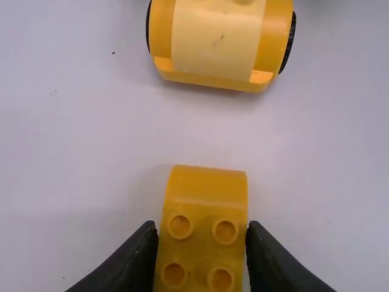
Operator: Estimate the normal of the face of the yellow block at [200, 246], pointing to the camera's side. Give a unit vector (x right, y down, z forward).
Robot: x=-0.04, y=-0.24, z=-0.97
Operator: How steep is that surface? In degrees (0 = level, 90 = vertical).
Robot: 3°
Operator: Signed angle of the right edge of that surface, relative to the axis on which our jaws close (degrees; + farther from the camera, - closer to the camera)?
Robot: -1
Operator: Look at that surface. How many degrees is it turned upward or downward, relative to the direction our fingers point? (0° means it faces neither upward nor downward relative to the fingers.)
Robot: up by 39°
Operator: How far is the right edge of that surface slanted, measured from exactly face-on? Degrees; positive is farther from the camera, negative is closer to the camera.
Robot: -1
